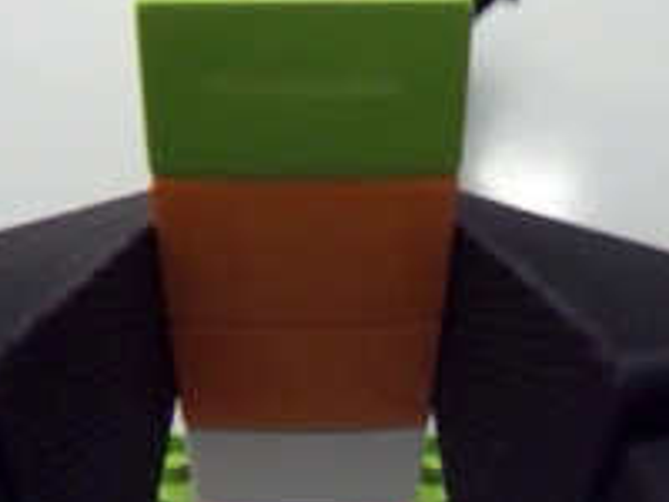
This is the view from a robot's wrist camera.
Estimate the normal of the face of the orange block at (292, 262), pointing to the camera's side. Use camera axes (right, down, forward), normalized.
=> x=0.03, y=0.58, z=-0.81
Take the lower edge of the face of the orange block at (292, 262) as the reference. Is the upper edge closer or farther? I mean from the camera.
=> closer
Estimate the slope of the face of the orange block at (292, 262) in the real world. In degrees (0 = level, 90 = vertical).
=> 63 deg
